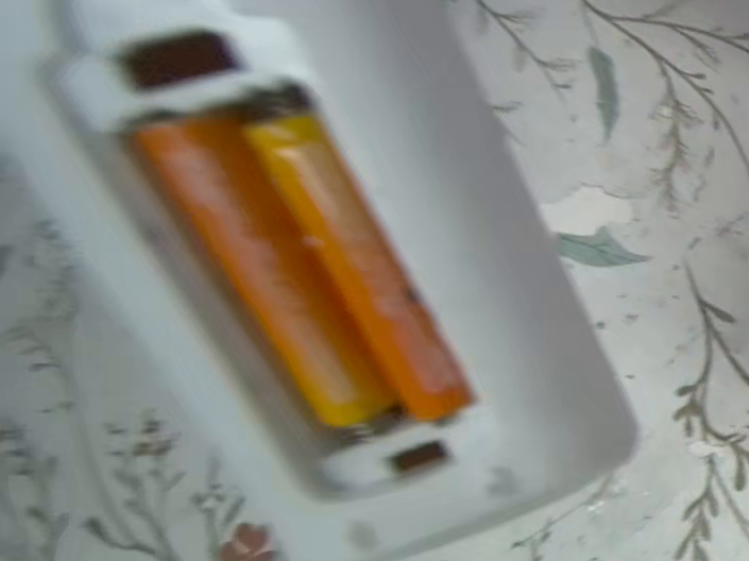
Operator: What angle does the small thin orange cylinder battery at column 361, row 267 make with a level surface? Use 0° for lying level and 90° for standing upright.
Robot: 35°
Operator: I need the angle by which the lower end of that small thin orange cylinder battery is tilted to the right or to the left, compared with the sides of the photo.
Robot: 30° to the right
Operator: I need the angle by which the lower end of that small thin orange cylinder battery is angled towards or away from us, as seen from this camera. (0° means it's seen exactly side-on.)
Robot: 0°
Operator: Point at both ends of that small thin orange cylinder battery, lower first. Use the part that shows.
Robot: column 448, row 416 and column 262, row 98
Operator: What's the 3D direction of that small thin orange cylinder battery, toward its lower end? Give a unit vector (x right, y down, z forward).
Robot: x=0.43, y=0.90, z=0.01
